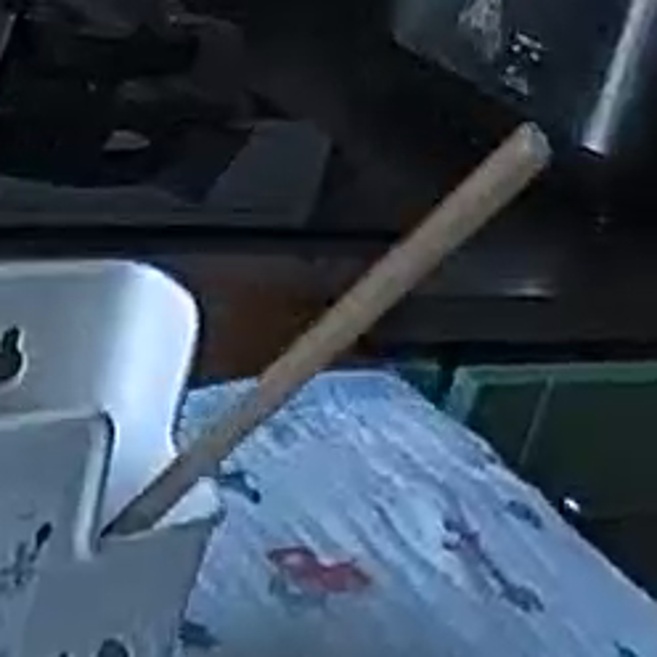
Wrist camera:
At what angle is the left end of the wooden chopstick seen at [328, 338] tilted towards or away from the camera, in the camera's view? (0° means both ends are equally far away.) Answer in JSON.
{"direction": "away", "degrees": 22}
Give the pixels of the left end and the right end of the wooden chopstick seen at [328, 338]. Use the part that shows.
[108, 541] and [544, 136]
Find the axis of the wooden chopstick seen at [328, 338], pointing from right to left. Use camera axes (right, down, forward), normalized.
(-0.68, 0.63, 0.37)
